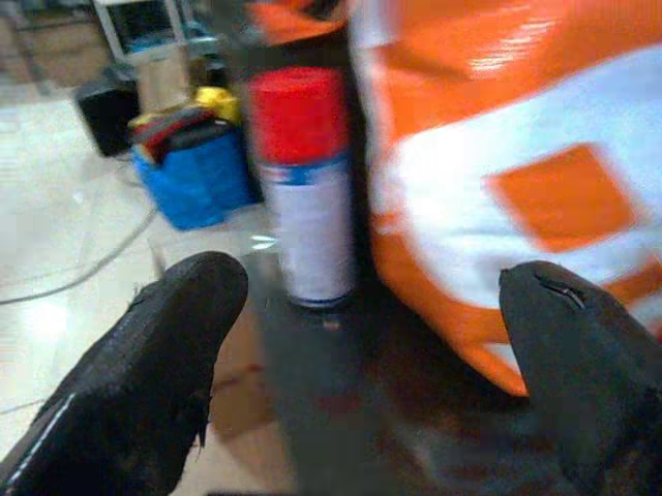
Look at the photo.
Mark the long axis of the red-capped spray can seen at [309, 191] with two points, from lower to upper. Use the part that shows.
[324, 307] and [292, 67]
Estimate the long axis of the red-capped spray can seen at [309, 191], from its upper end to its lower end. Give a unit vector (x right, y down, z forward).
(0.09, 0.79, 0.61)
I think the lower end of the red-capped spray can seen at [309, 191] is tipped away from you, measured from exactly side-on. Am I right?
yep
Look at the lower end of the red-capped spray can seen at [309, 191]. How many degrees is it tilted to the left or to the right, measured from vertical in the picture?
8 degrees right
